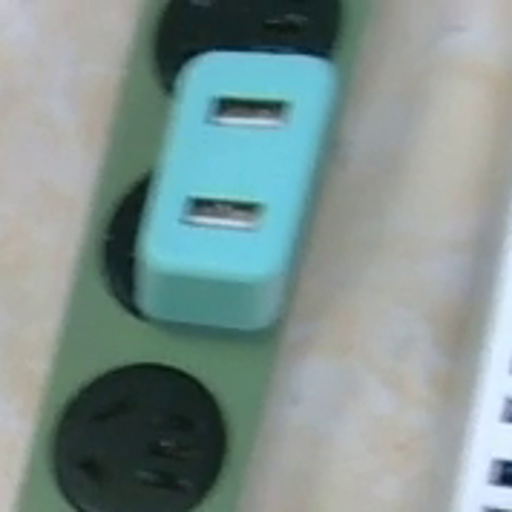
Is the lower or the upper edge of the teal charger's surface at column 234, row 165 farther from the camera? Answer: Upper
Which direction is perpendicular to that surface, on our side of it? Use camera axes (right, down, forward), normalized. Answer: (0.03, -0.29, -0.96)
